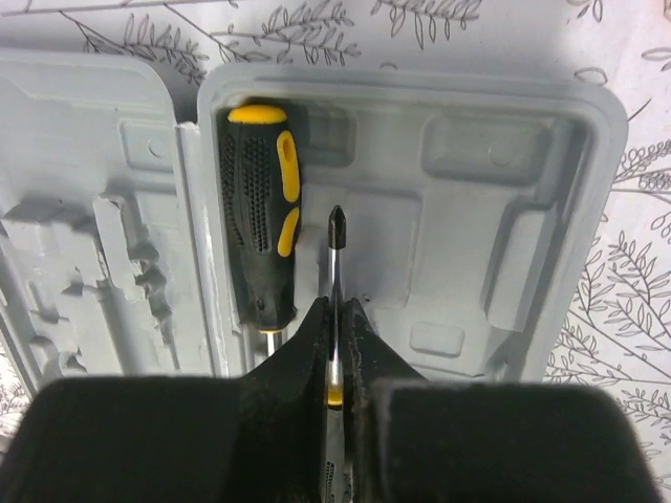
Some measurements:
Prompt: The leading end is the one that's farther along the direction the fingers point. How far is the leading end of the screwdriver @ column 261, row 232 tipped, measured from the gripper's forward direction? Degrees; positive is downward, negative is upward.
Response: -72

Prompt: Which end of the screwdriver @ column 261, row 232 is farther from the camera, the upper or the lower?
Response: lower

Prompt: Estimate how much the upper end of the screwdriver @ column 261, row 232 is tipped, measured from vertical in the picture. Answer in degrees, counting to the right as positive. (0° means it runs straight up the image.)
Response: -1

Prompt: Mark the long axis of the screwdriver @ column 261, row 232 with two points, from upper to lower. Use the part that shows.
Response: column 258, row 105 and column 264, row 356

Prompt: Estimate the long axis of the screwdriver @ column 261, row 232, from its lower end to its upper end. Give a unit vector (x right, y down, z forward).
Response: [0.08, -0.85, -0.53]

